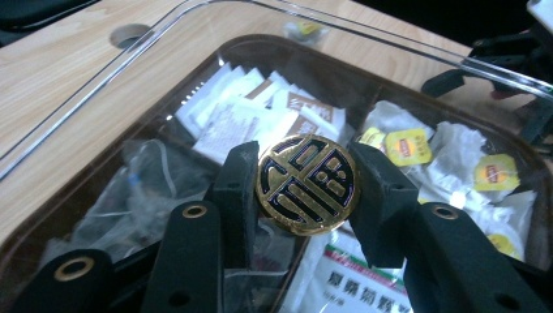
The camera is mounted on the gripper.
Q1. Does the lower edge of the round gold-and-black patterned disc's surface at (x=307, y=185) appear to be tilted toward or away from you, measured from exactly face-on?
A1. toward

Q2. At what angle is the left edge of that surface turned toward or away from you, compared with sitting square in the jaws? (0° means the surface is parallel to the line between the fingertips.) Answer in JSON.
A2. {"direction": "away", "degrees": 2}

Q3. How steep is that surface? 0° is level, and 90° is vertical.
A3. 14 deg

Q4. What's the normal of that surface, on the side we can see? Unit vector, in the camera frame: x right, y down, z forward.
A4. [-0.03, -0.35, -0.93]

